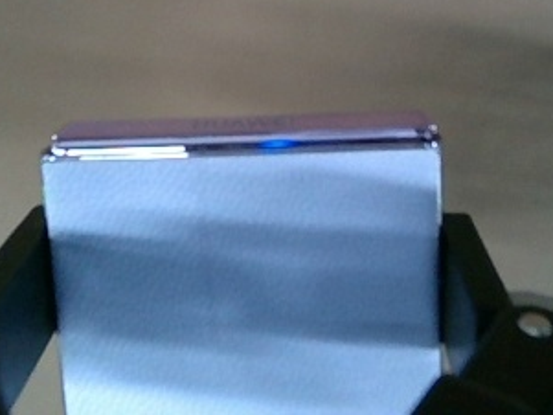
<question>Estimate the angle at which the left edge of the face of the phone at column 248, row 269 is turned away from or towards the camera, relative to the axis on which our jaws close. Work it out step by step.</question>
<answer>Normal (right, down, forward): (-0.05, 0.46, -0.89)
Line between the fingertips: (1.00, -0.01, -0.04)
Result: 1 degree away from the camera.</answer>
